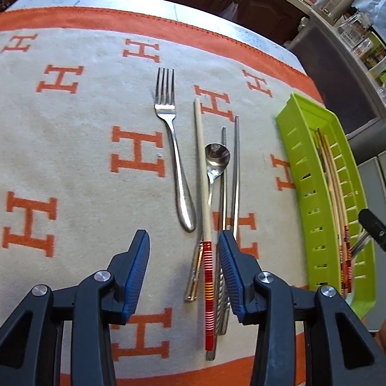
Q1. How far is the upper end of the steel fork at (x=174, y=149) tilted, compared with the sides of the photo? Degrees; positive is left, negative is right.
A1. 11

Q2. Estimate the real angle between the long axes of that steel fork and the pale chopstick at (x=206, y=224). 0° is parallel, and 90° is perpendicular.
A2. 12°

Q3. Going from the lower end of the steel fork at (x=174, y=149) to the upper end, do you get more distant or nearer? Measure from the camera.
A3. more distant

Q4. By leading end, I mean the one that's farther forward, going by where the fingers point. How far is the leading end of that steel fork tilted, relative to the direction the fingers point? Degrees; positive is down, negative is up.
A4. -56

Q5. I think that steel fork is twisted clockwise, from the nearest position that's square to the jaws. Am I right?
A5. nope

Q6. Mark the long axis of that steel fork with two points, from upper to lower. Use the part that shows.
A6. (x=158, y=68) and (x=190, y=231)

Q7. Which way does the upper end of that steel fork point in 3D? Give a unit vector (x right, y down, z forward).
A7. (-0.20, -0.95, 0.25)

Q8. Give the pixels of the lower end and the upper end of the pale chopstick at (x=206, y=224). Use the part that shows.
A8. (x=210, y=350) and (x=196, y=97)

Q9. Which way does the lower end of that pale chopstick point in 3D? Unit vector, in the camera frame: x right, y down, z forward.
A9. (0.04, 0.93, -0.38)

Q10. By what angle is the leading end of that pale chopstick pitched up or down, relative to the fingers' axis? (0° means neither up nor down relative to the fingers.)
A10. 50° up

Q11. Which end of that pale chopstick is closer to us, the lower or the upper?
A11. the lower end

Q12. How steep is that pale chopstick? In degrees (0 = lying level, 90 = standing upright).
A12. 4°

